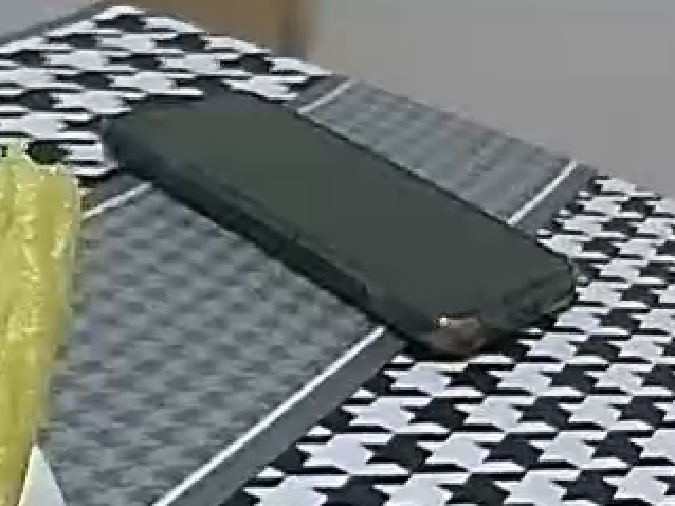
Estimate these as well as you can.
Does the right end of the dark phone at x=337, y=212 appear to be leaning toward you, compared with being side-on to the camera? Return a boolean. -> True
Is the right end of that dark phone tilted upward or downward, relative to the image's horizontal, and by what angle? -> Downward by 28°
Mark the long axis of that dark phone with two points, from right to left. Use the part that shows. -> x=552, y=334 and x=117, y=98
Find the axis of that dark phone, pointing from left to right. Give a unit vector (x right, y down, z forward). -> x=0.76, y=0.42, z=-0.50
